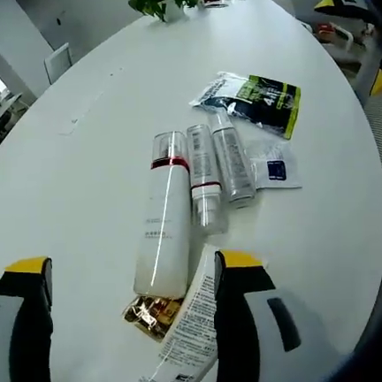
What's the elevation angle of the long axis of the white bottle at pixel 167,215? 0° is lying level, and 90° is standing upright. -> 0°
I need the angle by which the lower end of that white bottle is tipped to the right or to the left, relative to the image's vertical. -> 5° to the left
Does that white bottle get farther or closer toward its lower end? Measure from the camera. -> closer
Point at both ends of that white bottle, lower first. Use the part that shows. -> 157,297 and 171,131
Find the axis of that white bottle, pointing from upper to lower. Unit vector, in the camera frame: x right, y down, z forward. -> [0.01, 0.88, -0.47]
